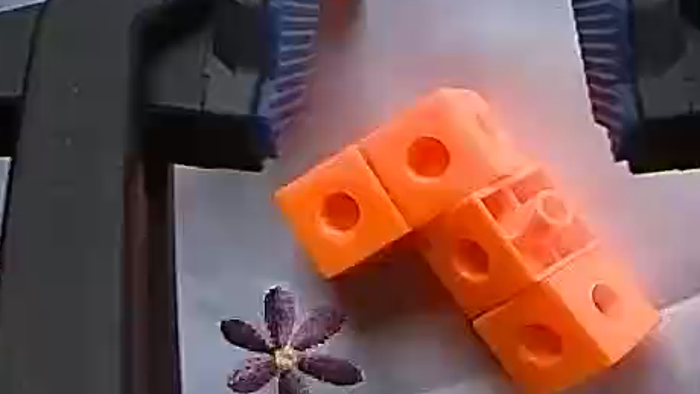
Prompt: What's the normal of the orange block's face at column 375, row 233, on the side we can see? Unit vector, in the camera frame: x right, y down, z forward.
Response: (-0.43, 0.08, -0.90)

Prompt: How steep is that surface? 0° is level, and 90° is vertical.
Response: 7 degrees

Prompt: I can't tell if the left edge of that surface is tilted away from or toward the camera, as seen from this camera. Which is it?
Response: away

